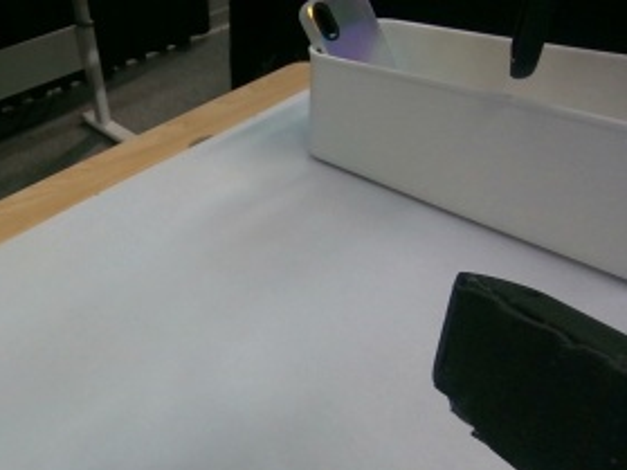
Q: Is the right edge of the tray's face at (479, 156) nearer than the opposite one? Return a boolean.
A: True
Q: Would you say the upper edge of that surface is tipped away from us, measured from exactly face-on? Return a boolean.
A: False
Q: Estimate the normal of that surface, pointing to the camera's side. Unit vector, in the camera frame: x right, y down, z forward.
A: [-0.61, 0.48, -0.63]
